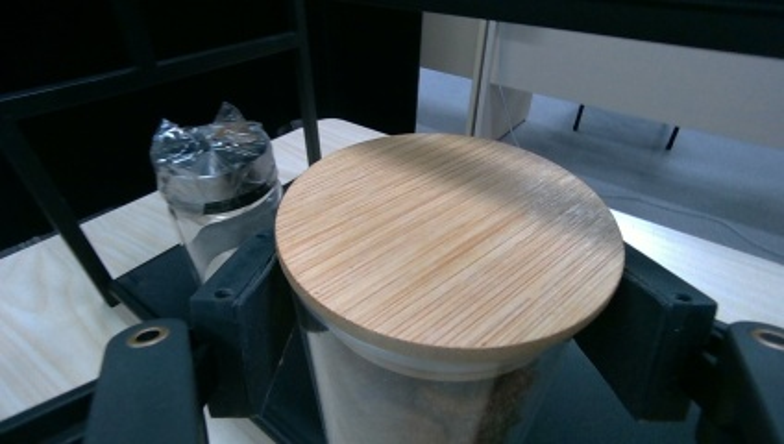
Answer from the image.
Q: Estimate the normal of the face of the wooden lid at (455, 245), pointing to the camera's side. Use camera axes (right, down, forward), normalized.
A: [0.04, -0.76, -0.65]
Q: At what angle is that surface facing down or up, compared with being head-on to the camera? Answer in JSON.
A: {"direction": "up", "degrees": 47}
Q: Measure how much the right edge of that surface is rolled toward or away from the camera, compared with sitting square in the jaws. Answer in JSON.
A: {"direction": "away", "degrees": 2}
